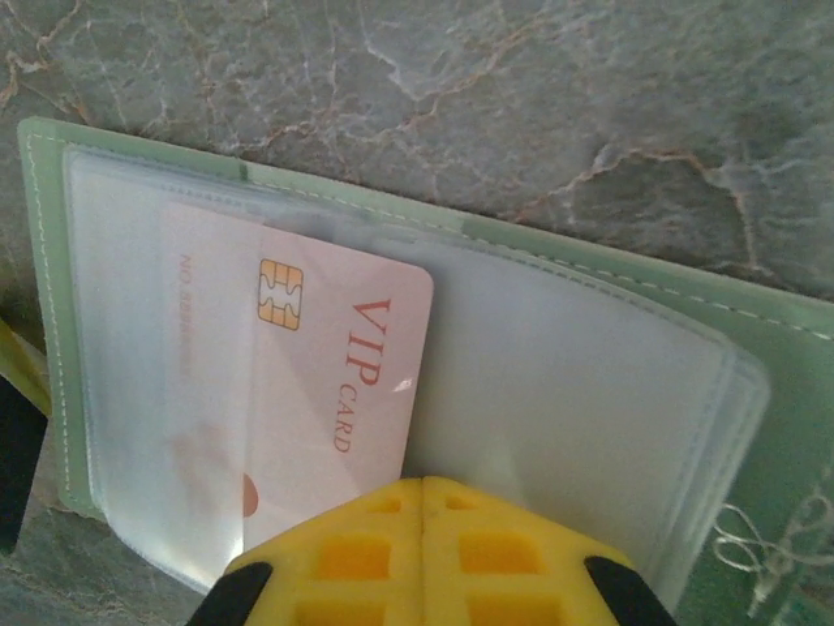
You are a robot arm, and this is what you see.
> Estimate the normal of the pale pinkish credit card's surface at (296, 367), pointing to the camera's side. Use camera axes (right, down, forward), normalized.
[-0.42, 0.22, -0.88]
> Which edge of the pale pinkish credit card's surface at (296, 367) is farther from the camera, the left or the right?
The left edge
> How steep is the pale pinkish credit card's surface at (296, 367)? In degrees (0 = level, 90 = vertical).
2°
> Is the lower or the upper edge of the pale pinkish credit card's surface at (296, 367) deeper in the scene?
The lower edge
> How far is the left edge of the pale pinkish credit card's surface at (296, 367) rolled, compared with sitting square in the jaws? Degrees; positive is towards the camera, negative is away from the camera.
-24
